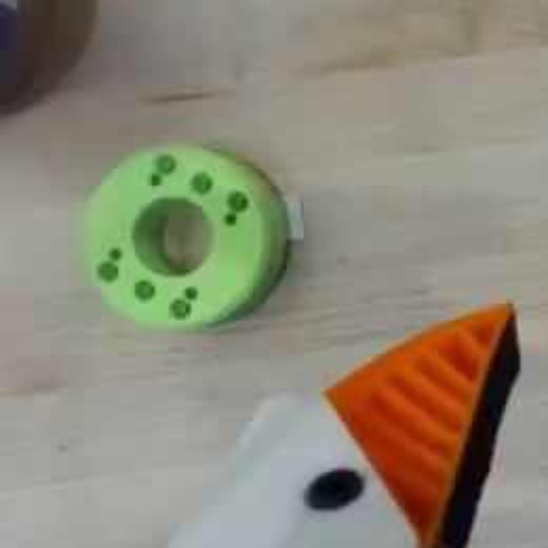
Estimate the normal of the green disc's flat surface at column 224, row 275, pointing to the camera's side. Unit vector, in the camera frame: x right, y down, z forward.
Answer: (-0.45, -0.02, -0.89)
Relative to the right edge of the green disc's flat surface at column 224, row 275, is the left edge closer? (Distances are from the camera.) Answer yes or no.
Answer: no
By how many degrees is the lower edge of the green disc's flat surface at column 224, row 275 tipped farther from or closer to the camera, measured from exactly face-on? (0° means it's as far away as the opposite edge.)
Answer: closer by 1 degree
